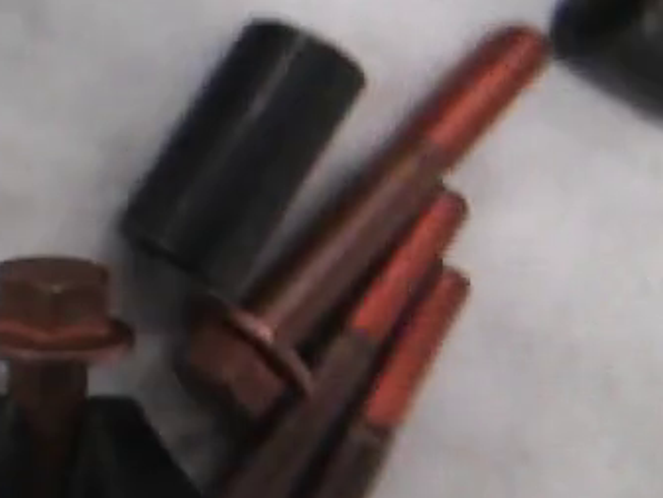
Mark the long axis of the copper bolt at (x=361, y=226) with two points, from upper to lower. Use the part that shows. (x=530, y=27) and (x=209, y=406)
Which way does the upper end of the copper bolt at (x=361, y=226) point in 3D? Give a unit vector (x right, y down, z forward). (0.58, -0.72, 0.37)
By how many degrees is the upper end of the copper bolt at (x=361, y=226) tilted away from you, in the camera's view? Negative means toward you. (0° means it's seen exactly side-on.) 25
